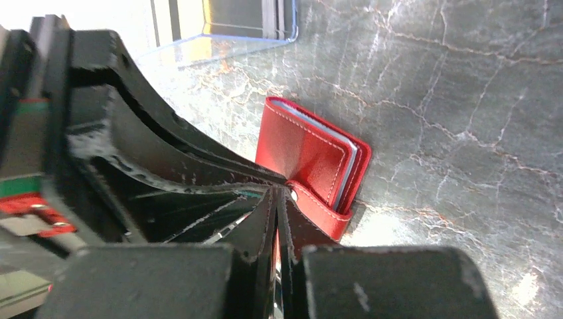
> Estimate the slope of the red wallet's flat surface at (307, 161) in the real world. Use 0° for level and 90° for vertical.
2 degrees.
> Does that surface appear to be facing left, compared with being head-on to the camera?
Yes.
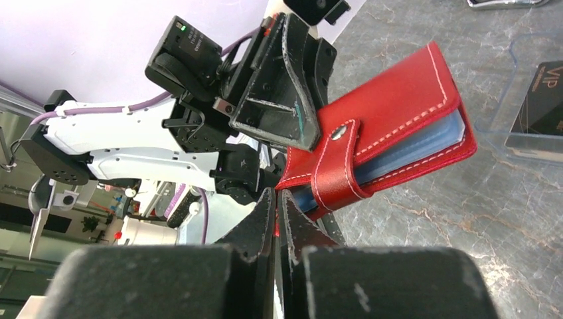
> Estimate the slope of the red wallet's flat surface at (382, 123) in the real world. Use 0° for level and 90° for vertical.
12 degrees.
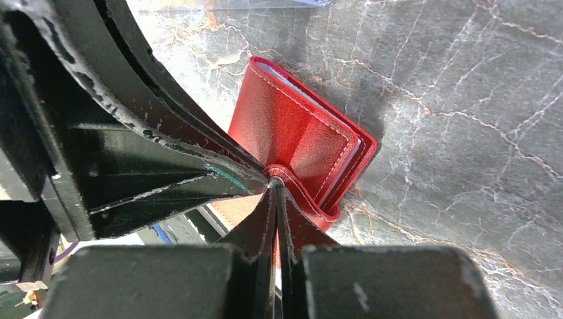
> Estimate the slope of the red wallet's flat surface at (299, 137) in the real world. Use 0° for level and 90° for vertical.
1 degree.
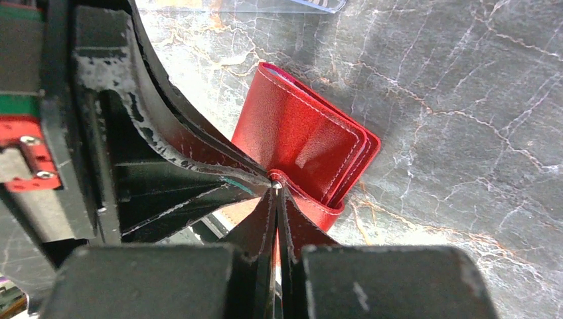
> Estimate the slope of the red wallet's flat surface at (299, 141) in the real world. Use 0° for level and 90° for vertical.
5 degrees.
